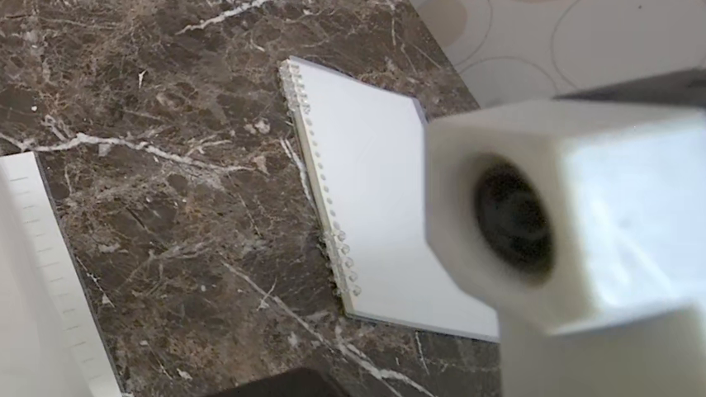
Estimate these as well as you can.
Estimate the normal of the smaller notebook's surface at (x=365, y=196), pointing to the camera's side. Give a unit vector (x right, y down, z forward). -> (0.74, -0.41, -0.53)
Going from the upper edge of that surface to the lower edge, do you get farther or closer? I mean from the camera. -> Closer.
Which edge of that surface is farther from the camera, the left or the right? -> Right.
